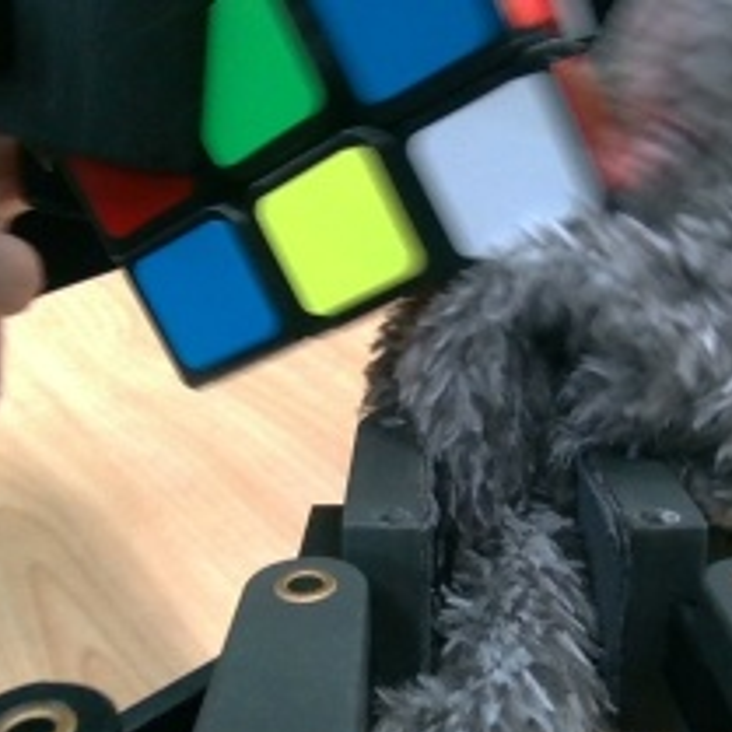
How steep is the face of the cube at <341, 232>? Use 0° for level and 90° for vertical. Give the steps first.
Normal (right, down, forward): [-0.22, 0.31, -0.93]
Up: [-0.09, -0.84, -0.54]
Result: 75 degrees

